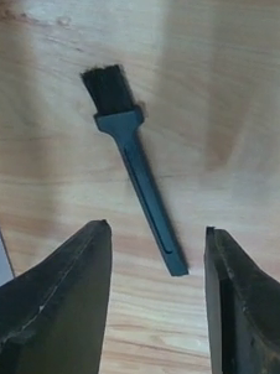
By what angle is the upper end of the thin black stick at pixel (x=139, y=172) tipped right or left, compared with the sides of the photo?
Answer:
21 degrees left.
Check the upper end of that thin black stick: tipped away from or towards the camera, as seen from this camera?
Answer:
Towards.
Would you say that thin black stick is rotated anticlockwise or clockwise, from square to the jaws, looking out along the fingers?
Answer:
Anticlockwise.
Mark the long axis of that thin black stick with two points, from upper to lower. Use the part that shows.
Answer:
(x=98, y=65) and (x=180, y=277)
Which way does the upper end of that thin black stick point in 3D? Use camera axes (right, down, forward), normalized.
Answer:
x=-0.30, y=-0.77, z=-0.56
